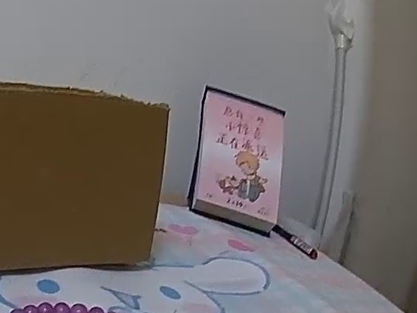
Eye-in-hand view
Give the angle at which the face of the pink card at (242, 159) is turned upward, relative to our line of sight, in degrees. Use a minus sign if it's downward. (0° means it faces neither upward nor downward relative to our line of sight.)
21
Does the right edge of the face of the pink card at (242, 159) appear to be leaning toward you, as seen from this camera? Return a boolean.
False
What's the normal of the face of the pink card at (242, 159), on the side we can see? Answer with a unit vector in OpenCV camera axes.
[0.16, -0.35, -0.92]
